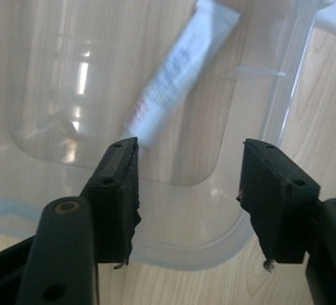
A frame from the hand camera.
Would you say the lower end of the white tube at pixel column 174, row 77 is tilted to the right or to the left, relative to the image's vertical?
Left

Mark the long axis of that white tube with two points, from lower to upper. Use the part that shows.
column 127, row 141 and column 228, row 4

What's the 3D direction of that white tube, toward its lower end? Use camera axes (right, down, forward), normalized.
[-0.60, 0.77, 0.21]

